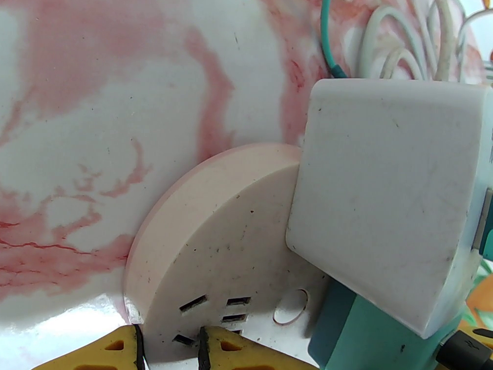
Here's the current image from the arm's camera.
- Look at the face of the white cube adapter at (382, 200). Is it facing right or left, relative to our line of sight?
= left
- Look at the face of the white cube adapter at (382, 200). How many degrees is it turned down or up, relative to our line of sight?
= 3 degrees down
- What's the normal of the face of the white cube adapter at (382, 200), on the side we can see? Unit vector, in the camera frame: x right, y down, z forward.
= x=-0.79, y=0.01, z=-0.61
